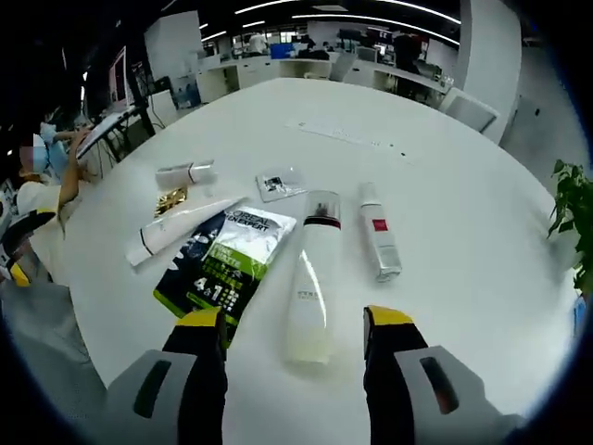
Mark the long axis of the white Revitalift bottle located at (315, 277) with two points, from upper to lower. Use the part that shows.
(324, 191) and (303, 362)
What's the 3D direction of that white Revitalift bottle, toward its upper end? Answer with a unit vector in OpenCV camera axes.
x=0.15, y=-0.78, z=0.60
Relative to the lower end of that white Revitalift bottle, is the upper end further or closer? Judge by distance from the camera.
Further.
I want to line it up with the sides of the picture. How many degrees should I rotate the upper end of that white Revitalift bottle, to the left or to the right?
Turn it left by 7 deg.
